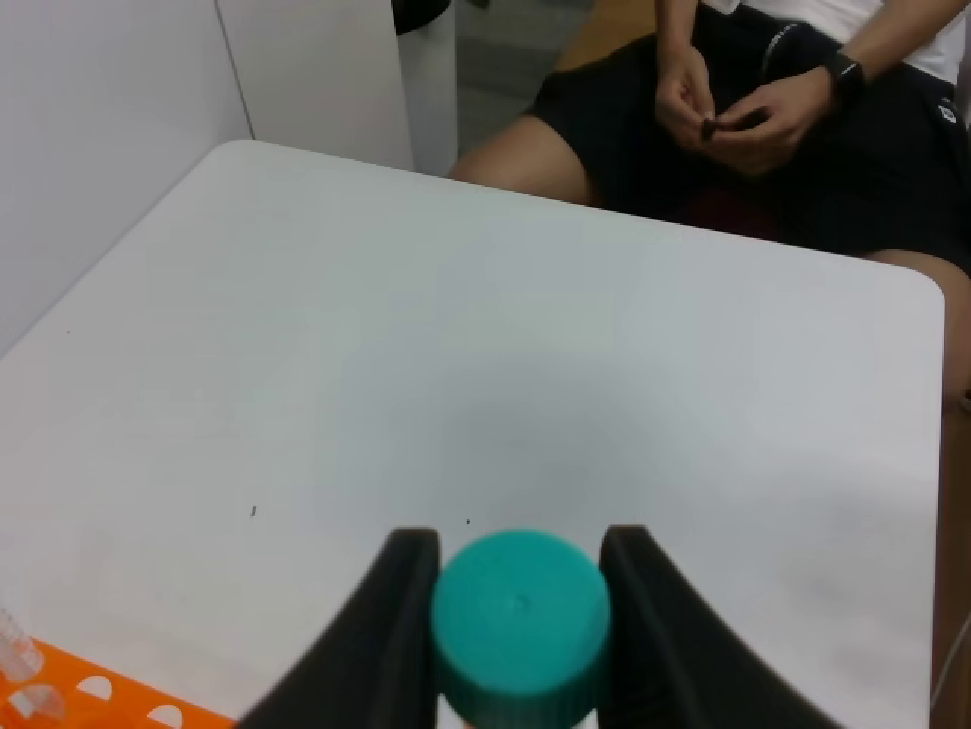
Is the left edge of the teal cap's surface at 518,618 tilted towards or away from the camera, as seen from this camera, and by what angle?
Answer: towards by 2°
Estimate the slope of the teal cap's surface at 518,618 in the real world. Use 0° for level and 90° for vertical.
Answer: 2°
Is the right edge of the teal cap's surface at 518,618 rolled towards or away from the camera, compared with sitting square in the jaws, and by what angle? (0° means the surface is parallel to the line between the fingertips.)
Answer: away by 1°
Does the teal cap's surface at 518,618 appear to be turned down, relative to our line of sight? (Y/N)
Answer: N
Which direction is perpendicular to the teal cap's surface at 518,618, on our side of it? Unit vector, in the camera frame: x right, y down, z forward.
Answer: (0.00, -0.73, -0.68)
